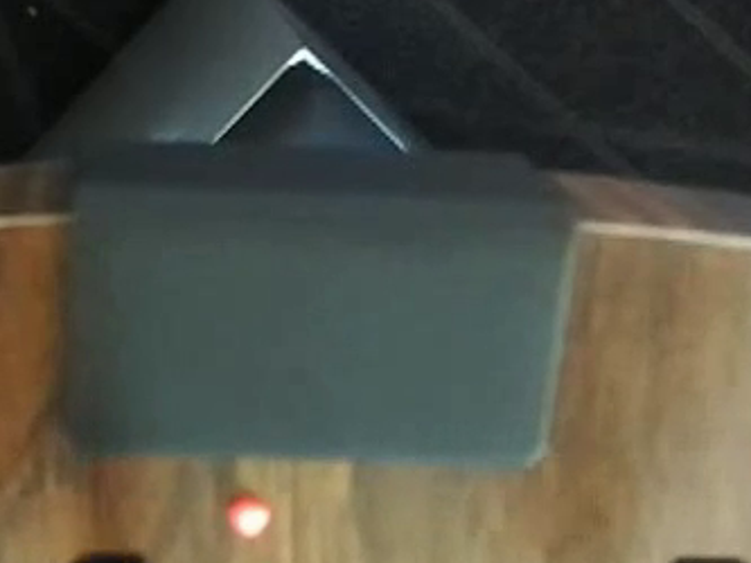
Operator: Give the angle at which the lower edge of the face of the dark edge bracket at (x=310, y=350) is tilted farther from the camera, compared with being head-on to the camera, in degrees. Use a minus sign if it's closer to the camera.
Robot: 19
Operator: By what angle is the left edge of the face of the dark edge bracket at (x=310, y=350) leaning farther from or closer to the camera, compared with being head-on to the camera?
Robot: Closer by 7°
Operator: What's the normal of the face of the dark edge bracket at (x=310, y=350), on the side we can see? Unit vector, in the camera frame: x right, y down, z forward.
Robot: [0.15, 0.28, -0.95]
